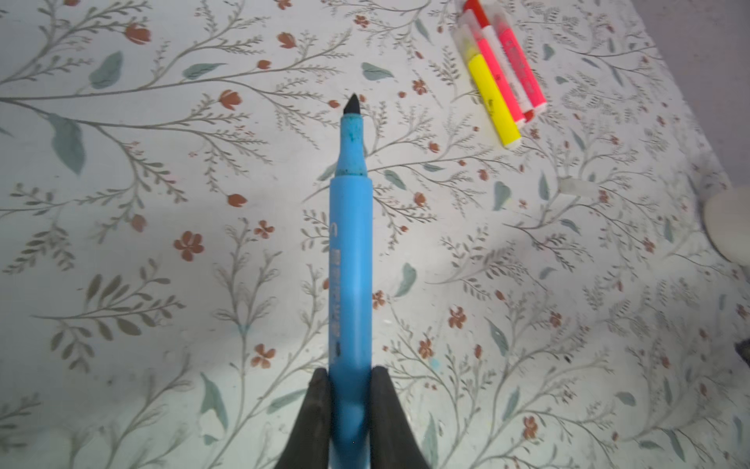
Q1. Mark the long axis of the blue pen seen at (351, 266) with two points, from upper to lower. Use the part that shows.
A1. (351, 94) and (350, 468)

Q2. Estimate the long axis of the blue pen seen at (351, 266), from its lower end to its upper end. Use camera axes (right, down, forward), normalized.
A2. x=0.00, y=-1.00, z=0.05

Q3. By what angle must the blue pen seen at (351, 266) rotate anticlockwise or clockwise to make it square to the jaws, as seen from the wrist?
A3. 0°.

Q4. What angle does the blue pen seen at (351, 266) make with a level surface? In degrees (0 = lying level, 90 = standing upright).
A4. 11°.

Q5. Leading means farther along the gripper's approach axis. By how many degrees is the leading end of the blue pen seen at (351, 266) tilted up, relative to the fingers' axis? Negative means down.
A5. 60

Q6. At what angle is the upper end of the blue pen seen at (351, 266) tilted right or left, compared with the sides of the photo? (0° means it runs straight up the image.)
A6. 0°.

